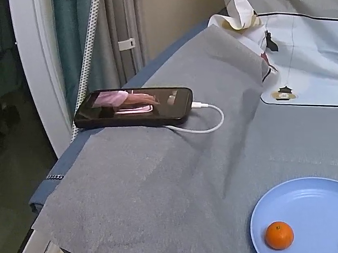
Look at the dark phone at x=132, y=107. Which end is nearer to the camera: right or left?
Right
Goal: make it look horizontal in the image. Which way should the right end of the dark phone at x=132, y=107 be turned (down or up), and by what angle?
Turn it 2° down
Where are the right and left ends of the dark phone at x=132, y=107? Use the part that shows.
x=192, y=106 and x=74, y=111
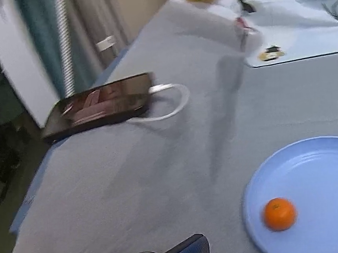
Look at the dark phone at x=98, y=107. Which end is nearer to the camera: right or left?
Right
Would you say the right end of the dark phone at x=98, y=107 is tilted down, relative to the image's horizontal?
Nope
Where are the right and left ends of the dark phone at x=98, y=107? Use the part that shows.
x=159, y=88 and x=40, y=131
